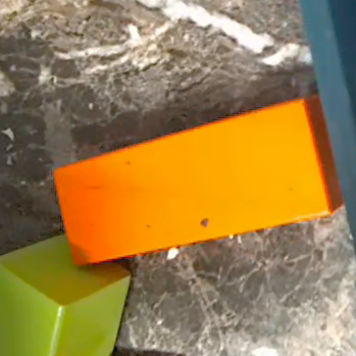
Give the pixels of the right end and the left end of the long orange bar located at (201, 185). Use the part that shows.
(331, 151) and (61, 222)
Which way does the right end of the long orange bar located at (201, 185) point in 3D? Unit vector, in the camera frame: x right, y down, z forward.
x=0.78, y=-0.19, z=-0.60
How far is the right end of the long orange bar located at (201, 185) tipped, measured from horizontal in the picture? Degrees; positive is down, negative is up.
-15
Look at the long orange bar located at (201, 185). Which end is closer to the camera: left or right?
right
